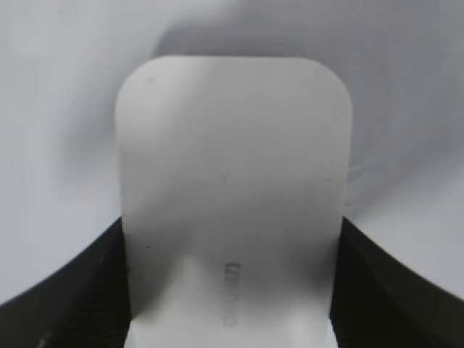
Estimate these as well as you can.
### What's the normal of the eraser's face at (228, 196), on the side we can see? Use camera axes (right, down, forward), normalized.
(-0.01, 0.27, -0.96)

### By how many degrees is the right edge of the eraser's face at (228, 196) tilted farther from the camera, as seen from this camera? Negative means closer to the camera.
-1

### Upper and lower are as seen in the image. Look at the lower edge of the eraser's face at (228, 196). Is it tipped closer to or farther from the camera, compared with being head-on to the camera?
Farther

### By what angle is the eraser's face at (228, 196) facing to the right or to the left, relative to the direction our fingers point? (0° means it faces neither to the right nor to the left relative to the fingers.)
Left by 2°

